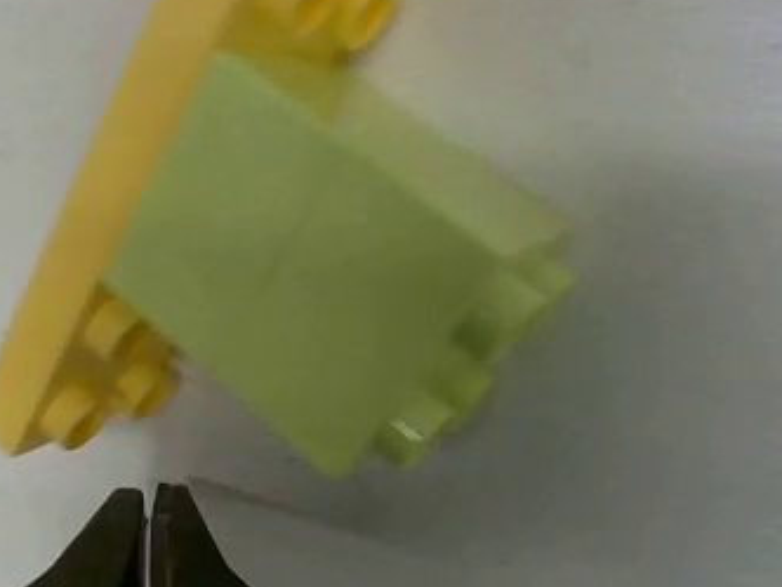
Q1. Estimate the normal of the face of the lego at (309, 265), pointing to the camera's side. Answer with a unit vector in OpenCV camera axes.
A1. x=-0.35, y=0.14, z=-0.93

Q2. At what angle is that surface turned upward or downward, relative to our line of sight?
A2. Down by 7°

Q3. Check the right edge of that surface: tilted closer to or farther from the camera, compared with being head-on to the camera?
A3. Closer

